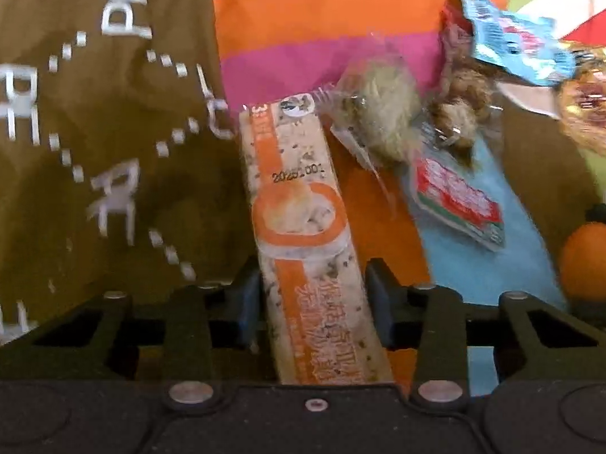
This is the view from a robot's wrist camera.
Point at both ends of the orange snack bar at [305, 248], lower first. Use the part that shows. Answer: [340, 394] and [272, 100]
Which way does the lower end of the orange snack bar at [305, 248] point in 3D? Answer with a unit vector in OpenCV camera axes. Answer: [0.21, 0.90, -0.39]
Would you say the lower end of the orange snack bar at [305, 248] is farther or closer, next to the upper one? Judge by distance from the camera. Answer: Closer
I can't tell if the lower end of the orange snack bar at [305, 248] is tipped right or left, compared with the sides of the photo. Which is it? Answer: Right
